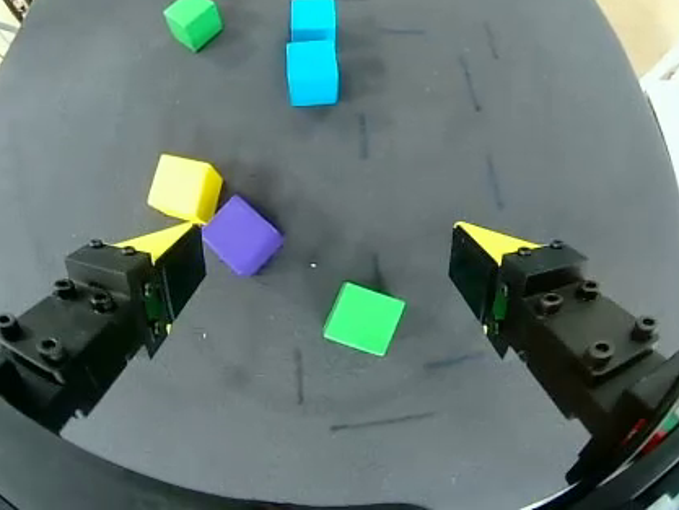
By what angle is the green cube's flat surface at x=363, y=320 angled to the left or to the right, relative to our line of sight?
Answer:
6 degrees to the right
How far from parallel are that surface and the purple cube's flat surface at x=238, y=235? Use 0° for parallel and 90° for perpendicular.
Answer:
1 degree
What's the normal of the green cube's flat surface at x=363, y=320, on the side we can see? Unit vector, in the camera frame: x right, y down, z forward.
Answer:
[0.04, -0.08, -1.00]
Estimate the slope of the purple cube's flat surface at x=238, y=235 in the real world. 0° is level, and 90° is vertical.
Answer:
1 degree
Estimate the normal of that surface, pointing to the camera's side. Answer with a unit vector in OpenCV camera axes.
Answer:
[0.05, -0.08, -1.00]
